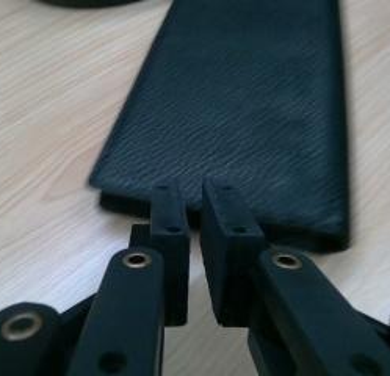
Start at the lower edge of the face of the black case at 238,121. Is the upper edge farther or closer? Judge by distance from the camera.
Farther
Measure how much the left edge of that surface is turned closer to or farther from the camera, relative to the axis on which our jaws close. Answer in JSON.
{"direction": "farther", "degrees": 4}
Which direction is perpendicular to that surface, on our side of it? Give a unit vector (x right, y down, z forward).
[0.02, -0.55, -0.83]
